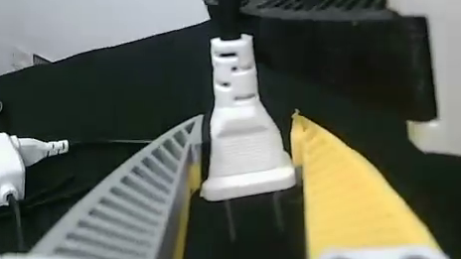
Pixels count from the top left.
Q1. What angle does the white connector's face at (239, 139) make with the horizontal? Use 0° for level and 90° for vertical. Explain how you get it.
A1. Normal (right, down, forward): x=0.07, y=0.26, z=-0.96
Up: x=0.03, y=-0.85, z=-0.52
Result: 73°

